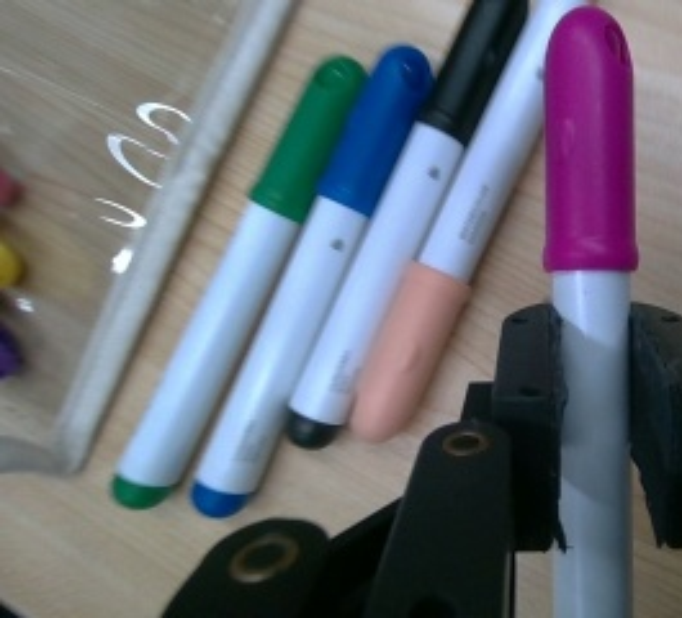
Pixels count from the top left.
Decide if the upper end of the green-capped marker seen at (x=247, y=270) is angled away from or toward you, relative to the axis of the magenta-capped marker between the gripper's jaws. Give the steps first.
Ends: upper (x=349, y=57); lower (x=135, y=509)
Axis, lower to upper (right, down, forward): (0.40, -0.90, -0.15)
Other ends: upper (x=584, y=8); lower (x=597, y=270)
Other axis, lower to upper: (-0.05, -1.00, -0.01)
Result: Toward
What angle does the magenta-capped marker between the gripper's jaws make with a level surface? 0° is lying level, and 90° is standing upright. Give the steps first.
Ends: lower (x=597, y=270); upper (x=584, y=8)
Axis, upper to lower (right, down, forward): (0.05, 1.00, 0.01)
Up: (-0.45, -0.10, -0.89)
Result: 7 degrees
